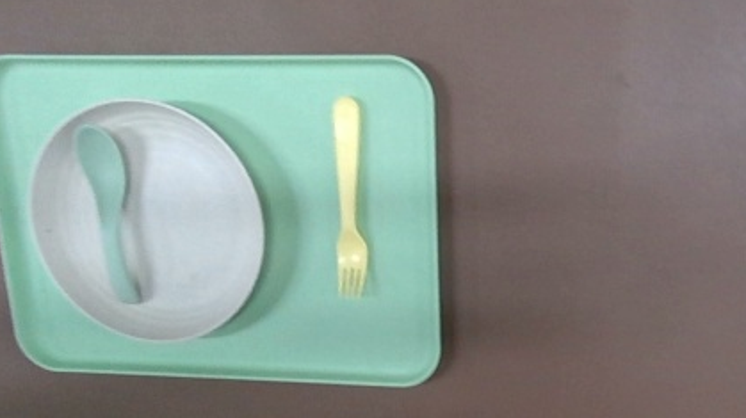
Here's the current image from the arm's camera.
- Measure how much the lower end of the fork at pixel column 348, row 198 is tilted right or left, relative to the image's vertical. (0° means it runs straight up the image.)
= Right by 2°.
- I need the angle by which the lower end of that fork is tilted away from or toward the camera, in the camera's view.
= Away from the camera by 7°.
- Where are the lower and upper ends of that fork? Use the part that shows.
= column 352, row 296 and column 345, row 97
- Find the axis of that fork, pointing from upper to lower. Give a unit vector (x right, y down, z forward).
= (0.01, 0.99, 0.14)
